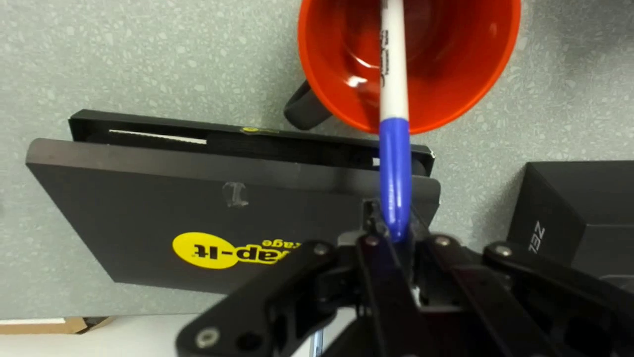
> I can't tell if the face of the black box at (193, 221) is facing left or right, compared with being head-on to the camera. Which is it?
Left
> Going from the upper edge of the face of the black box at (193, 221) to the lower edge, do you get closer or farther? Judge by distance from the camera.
Farther
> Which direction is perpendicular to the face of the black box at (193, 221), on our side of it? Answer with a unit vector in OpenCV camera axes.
x=-0.08, y=0.71, z=-0.70
